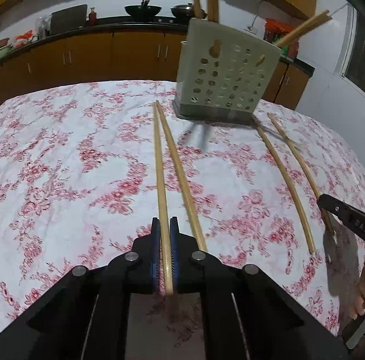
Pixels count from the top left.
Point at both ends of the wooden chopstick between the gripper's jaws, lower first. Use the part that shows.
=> (170, 295) and (154, 103)
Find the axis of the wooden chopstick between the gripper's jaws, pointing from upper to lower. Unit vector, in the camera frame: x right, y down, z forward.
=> x=0.14, y=0.75, z=-0.64
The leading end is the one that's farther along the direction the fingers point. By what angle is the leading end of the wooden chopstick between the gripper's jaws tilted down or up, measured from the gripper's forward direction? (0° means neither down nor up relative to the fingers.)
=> 34 degrees up
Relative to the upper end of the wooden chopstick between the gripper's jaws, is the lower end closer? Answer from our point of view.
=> Yes
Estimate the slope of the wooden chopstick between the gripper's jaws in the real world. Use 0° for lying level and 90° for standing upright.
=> 3 degrees
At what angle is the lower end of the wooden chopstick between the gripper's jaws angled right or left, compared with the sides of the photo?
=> 5 degrees right
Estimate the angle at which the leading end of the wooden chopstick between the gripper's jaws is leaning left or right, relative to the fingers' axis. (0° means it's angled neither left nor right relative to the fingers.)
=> 5 degrees left
